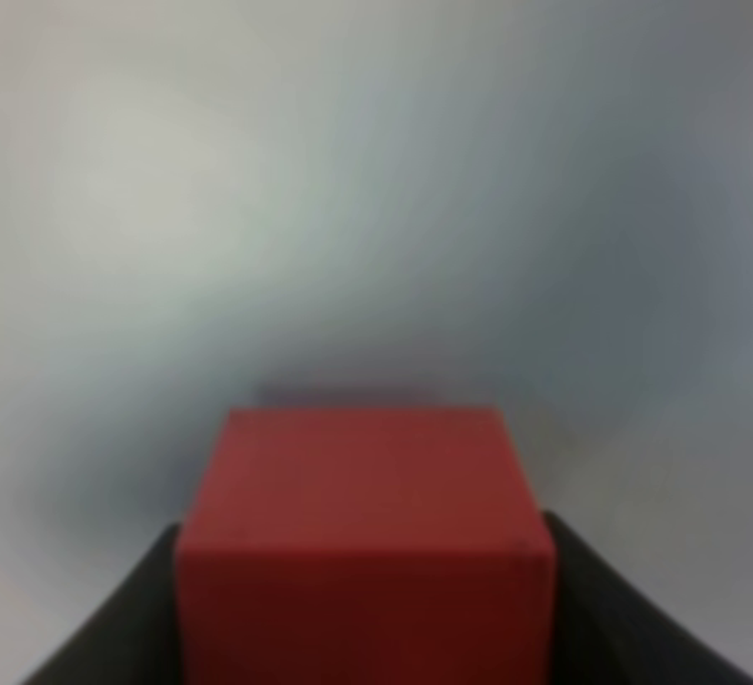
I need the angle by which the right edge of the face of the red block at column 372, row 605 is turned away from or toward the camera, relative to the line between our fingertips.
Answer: Toward by 2°
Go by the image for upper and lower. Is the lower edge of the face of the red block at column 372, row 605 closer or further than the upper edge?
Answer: Further
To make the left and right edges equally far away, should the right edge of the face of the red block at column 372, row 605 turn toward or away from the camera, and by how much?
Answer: Turn it toward the camera by 1°
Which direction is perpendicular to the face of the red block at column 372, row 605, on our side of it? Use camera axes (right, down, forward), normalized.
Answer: x=0.03, y=0.24, z=-0.97
